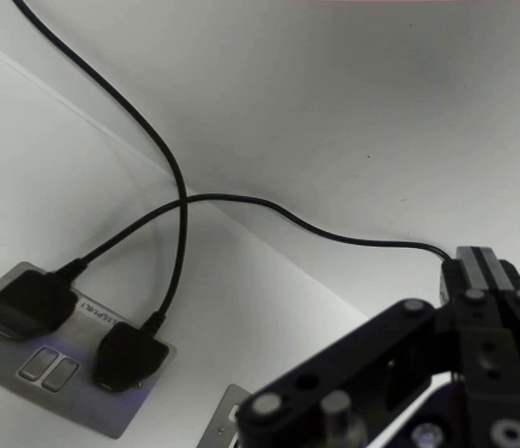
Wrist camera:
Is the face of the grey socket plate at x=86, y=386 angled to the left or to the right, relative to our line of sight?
To the right
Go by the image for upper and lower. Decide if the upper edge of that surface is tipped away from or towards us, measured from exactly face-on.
Away from us
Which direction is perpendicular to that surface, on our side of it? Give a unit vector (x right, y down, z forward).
[0.47, -0.49, -0.74]
